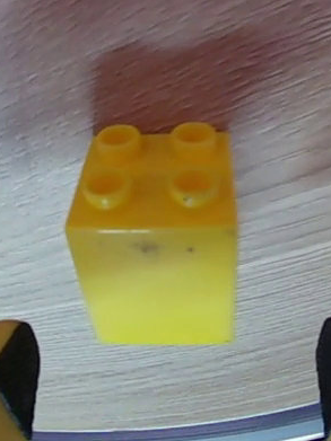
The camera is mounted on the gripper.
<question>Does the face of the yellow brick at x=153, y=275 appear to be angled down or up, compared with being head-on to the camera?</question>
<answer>down</answer>
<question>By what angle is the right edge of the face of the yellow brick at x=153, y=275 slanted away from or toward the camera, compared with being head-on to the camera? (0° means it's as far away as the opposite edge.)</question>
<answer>toward by 8°</answer>
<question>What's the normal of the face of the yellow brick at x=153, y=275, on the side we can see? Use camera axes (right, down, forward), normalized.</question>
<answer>[-0.08, 0.66, -0.75]</answer>
